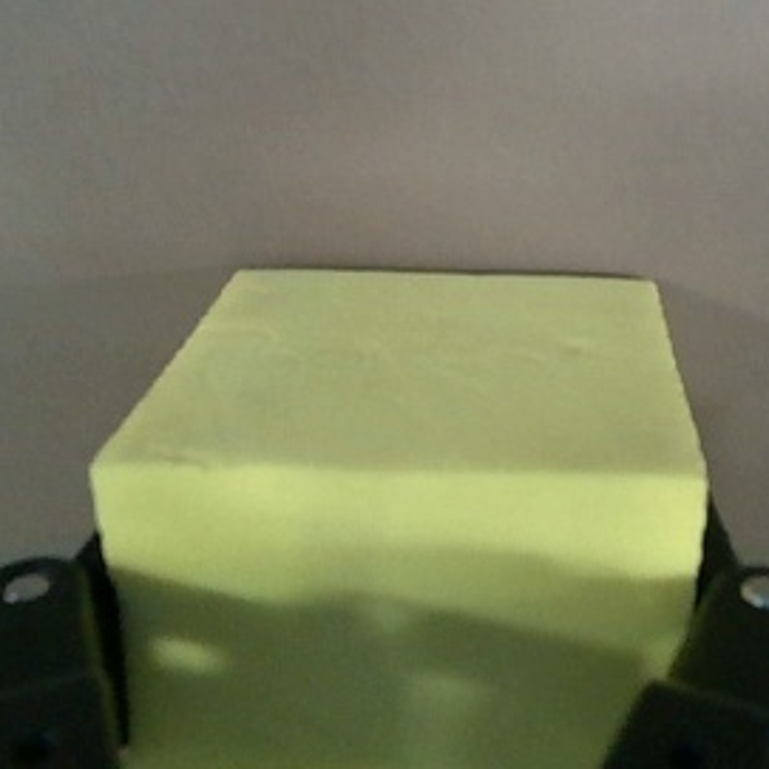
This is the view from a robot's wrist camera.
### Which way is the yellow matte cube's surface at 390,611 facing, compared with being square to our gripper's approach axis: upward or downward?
down

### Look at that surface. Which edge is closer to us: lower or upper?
upper

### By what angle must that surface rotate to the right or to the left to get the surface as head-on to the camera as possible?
turn it 7° right

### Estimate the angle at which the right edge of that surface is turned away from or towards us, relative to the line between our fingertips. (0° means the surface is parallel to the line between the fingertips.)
1° towards

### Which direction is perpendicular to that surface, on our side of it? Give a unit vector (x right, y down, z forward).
[-0.11, 0.48, -0.87]

